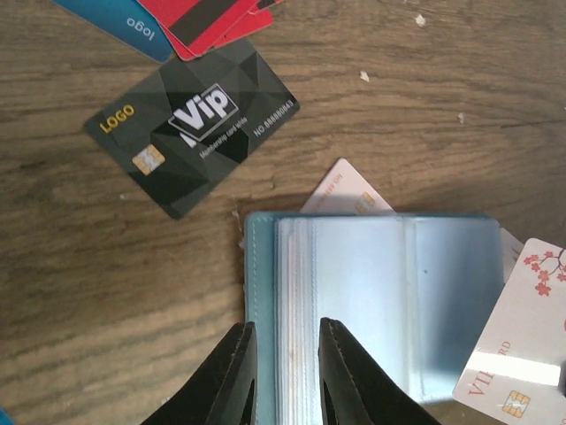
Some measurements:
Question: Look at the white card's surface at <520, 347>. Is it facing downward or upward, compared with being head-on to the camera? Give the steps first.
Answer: Normal (right, down, forward): [0.03, 0.07, -1.00]
Result: down

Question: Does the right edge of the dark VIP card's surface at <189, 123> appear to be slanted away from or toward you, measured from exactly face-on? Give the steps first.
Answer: Normal (right, down, forward): [0.38, -0.09, -0.92]
Result: away

